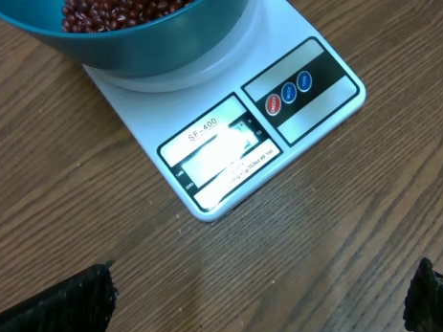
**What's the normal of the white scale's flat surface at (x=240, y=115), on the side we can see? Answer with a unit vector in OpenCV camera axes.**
x=-0.11, y=-0.20, z=-0.97

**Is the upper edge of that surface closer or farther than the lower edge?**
farther

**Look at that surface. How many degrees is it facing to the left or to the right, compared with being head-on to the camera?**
3 degrees to the left

